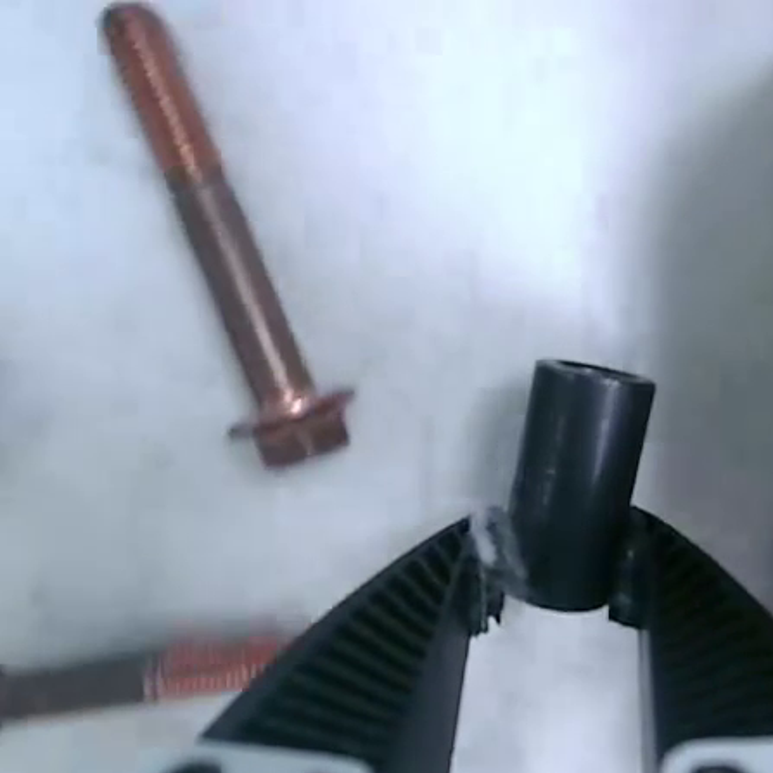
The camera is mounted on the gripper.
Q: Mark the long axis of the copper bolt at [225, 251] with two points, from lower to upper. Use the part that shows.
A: [313, 458] and [122, 3]
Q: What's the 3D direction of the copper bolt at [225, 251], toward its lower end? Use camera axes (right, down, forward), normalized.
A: [0.37, 0.93, -0.03]
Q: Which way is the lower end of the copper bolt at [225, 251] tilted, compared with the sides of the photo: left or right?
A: right
